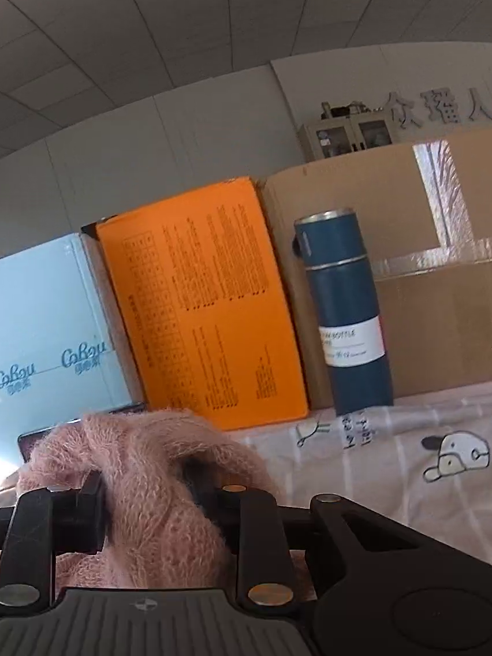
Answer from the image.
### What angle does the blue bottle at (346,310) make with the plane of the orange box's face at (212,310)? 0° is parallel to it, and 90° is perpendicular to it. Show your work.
Ends: upper (321,212); lower (364,410)
Axis, lower to upper (right, down, forward): [-0.26, -0.95, -0.18]
Other normal: [-0.15, 0.19, -0.97]
Result: 2 degrees

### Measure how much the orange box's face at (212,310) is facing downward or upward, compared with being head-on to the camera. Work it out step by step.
Normal (right, down, forward): [-0.15, 0.19, -0.97]
Result: 9 degrees down

